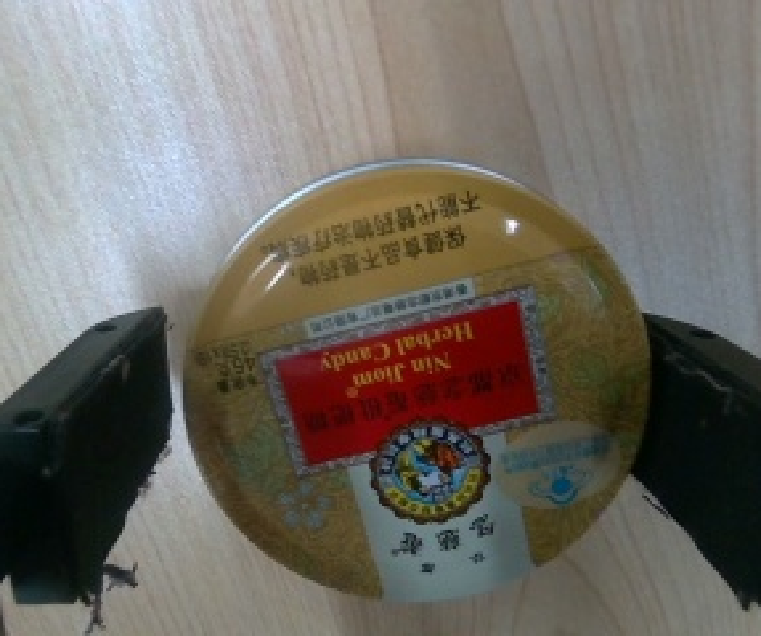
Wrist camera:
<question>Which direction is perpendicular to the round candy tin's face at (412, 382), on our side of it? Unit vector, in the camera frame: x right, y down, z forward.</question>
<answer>(0.05, 0.26, -0.96)</answer>
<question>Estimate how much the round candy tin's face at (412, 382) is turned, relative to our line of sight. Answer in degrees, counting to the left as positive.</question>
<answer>-6</answer>
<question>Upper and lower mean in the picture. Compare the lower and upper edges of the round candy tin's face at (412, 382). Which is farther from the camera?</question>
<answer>lower</answer>
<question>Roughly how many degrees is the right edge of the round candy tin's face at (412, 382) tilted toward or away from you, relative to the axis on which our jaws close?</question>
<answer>toward by 2°</answer>
